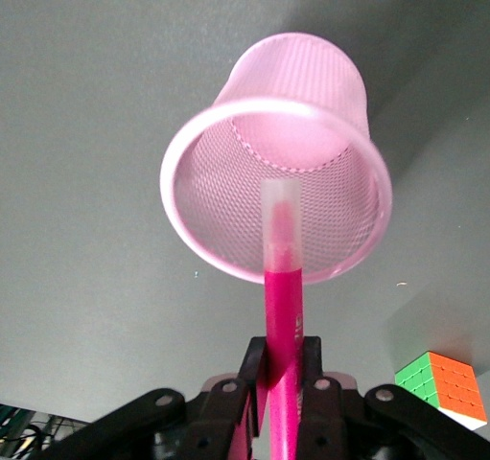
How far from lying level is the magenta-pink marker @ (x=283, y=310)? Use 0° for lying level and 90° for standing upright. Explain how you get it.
Ends: upper (x=281, y=179); lower (x=286, y=459)
Axis, lower to upper (right, down, forward): (-0.03, -0.98, -0.17)
Up: (-0.18, 0.65, -0.73)
Result: 31 degrees.
